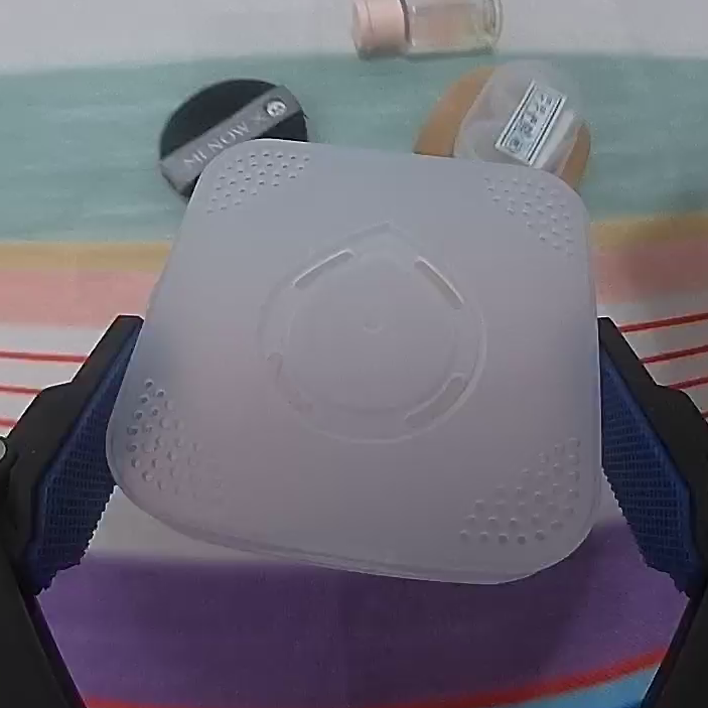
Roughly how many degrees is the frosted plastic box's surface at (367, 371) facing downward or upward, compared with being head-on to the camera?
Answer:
16 degrees up
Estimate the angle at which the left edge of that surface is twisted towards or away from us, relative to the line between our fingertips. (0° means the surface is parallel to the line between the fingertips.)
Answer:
1 degree away
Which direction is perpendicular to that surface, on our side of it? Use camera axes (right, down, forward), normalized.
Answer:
[-0.01, -0.31, -0.95]
